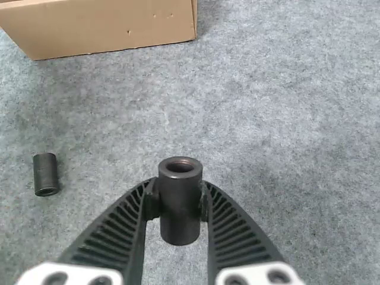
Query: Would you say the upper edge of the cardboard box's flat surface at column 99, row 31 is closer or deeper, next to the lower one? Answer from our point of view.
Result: closer
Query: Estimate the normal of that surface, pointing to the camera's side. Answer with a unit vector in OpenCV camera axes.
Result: x=0.08, y=0.90, z=-0.42
